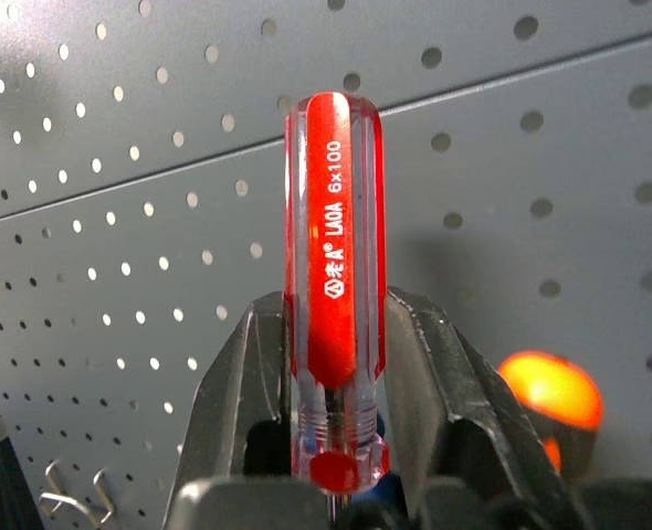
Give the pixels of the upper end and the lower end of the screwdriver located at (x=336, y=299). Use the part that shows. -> (x=332, y=92) and (x=340, y=519)
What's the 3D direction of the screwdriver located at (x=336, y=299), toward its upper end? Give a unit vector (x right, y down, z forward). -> (-0.02, -1.00, 0.04)
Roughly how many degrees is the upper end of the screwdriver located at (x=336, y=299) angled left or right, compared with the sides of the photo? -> Left by 1 deg.
